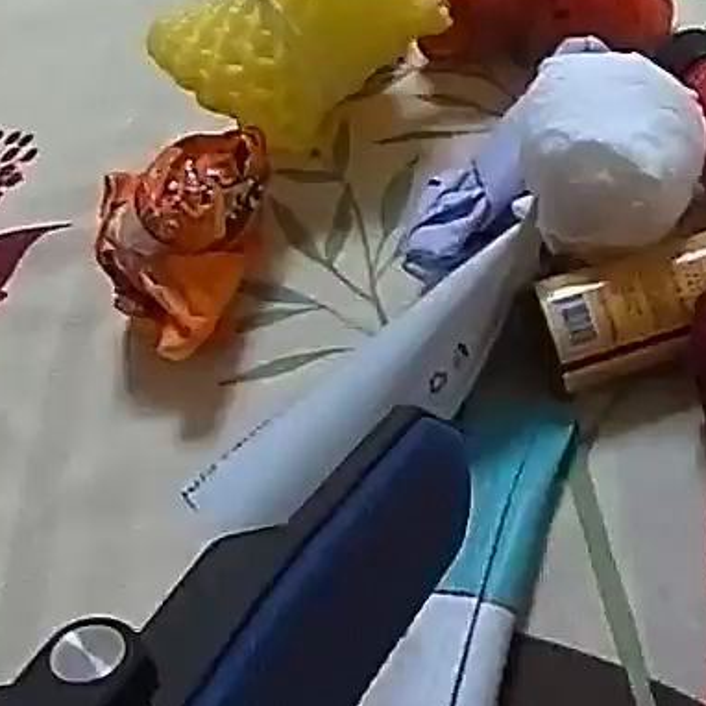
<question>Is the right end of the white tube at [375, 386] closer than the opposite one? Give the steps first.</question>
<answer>Ends: right [551, 247]; left [204, 525]
Axis, left to right (right, down, forward): x=0.79, y=-0.60, z=0.14
Result: Nope.</answer>
